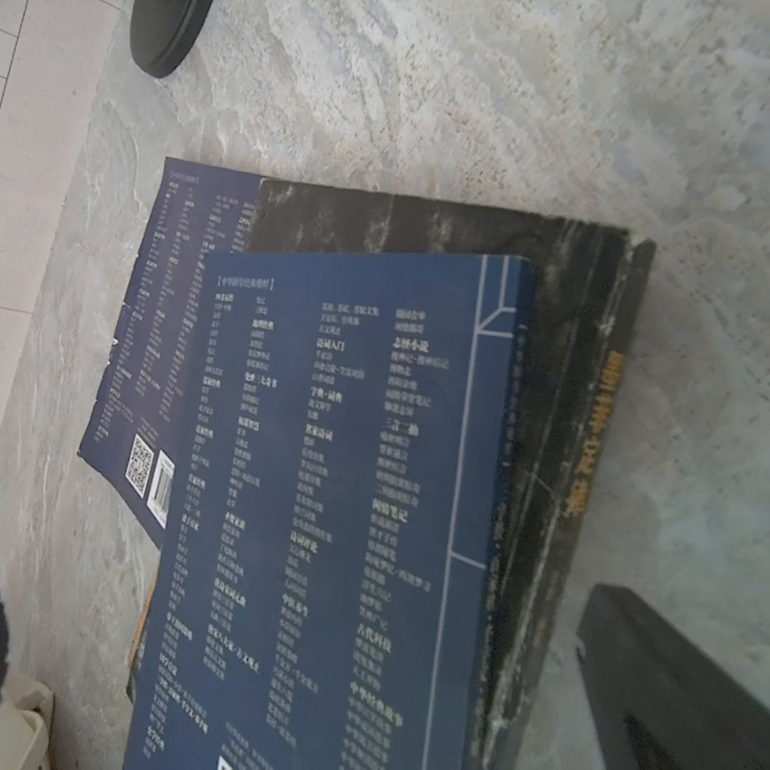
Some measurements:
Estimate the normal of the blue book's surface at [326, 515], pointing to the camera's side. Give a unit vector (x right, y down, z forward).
(-0.66, -0.06, -0.75)

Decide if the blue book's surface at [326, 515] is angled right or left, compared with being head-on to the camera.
Left.

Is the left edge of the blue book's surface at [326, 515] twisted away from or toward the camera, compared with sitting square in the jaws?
Away.

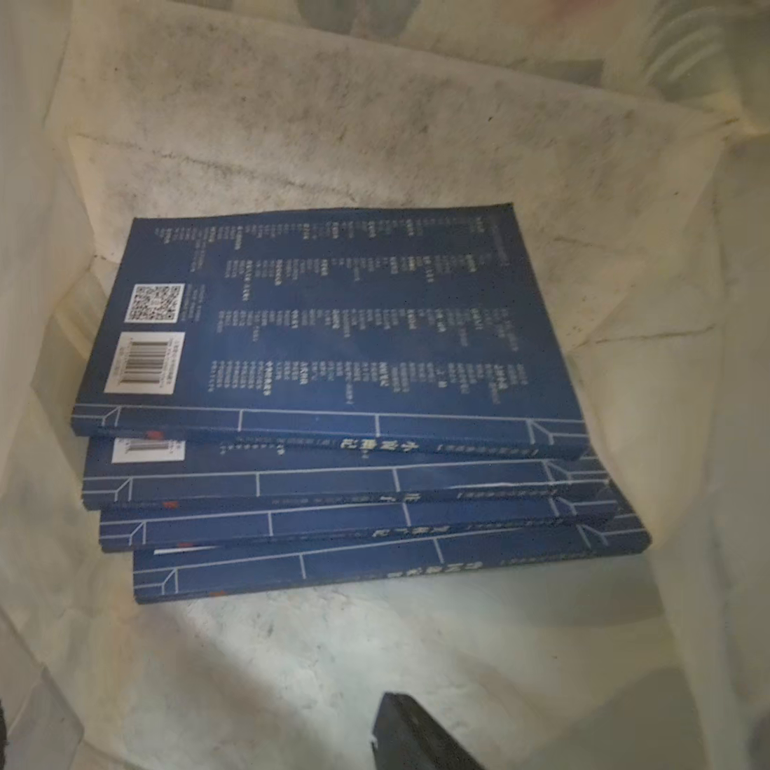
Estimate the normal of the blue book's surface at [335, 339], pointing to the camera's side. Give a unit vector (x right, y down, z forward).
(0.21, -0.57, -0.79)

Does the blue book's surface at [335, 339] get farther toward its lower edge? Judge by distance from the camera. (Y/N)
N

